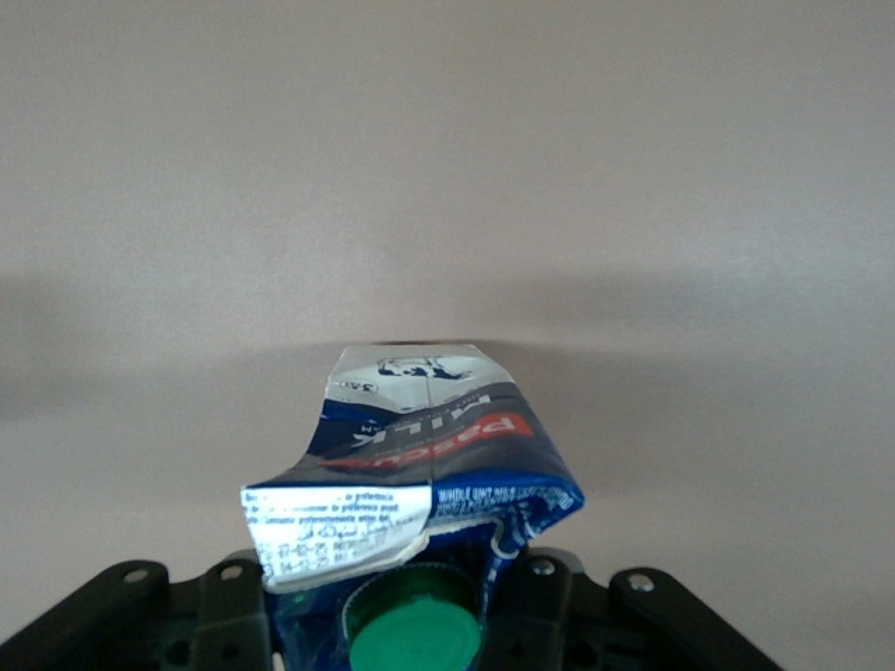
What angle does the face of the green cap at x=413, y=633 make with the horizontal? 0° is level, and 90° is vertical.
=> 17 degrees
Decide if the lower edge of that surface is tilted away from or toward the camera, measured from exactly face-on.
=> Away
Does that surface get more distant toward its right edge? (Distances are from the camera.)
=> Yes
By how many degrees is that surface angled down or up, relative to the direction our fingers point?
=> Down by 15 degrees
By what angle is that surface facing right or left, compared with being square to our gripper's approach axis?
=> Right by 11 degrees
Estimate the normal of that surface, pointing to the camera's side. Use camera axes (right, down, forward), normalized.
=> [0.18, 0.32, -0.93]
